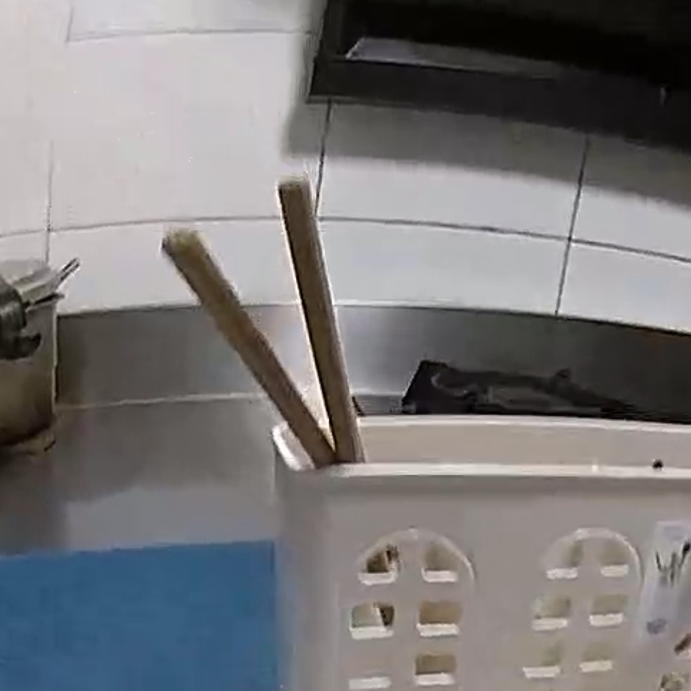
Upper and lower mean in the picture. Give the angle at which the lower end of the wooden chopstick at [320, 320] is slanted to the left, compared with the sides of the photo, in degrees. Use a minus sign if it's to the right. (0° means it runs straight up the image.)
-12
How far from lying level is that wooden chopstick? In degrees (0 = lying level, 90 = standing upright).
64 deg
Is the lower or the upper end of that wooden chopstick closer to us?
upper
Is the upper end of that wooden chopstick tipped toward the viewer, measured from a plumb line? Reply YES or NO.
YES
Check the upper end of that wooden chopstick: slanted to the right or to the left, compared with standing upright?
left
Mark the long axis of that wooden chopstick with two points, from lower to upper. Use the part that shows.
[353, 463] and [291, 178]
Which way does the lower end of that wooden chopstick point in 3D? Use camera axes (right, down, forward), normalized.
(0.18, 0.82, 0.54)
